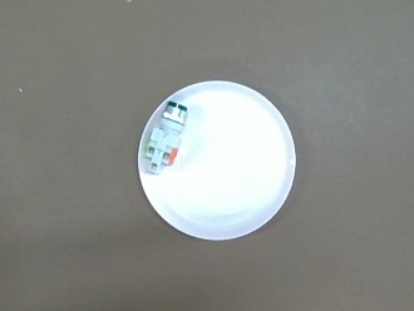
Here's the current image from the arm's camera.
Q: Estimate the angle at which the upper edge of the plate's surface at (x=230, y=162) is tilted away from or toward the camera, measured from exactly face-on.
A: 0°
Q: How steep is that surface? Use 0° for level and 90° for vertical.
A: 0°
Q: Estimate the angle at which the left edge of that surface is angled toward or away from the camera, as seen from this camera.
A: 2° away from the camera
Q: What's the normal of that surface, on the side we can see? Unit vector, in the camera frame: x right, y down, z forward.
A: [-0.08, -0.01, -1.00]
